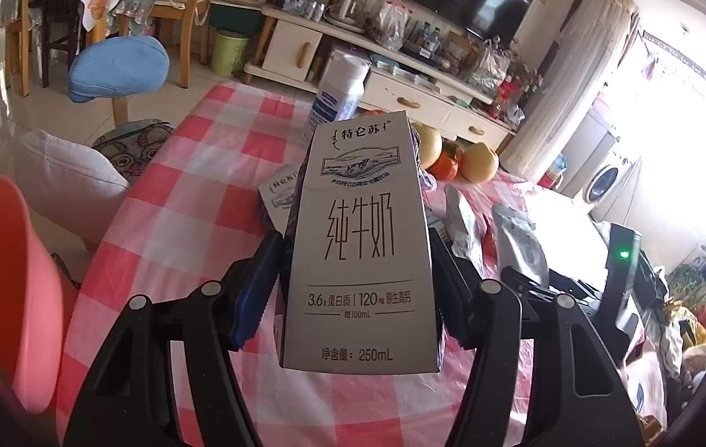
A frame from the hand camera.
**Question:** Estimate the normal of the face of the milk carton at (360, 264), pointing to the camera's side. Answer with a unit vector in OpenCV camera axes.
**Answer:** (-0.28, -0.49, -0.82)

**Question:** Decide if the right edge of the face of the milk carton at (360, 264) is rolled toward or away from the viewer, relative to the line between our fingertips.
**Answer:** toward

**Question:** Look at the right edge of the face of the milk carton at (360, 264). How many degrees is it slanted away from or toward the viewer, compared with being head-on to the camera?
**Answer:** toward by 16 deg

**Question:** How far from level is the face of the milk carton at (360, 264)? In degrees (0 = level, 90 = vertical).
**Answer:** 39 deg

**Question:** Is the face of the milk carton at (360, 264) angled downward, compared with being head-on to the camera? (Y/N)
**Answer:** N

